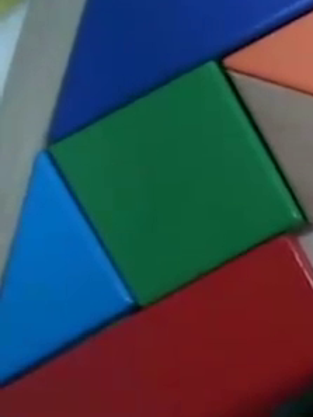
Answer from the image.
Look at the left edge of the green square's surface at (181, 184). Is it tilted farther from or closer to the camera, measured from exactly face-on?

farther

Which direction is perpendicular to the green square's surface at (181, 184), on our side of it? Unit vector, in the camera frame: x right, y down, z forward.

x=-0.37, y=-0.06, z=-0.93

